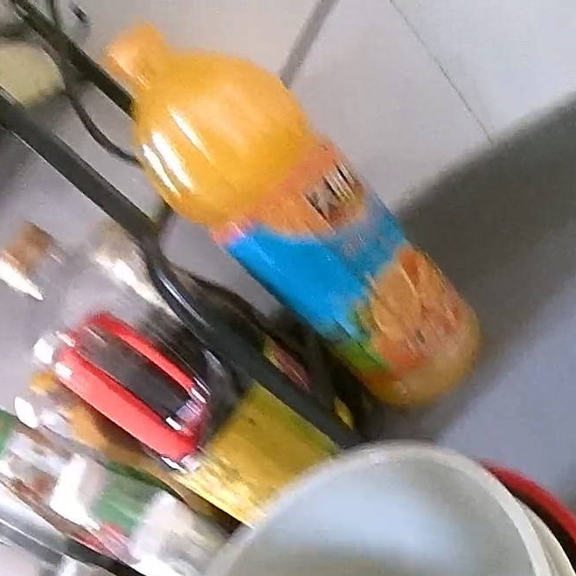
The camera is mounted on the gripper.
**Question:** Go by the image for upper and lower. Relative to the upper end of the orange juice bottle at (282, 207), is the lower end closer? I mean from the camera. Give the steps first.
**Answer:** Ends: lower (454, 386); upper (114, 41)
Axis, upper to lower (right, down, forward): (0.69, 0.66, 0.28)
Result: No.

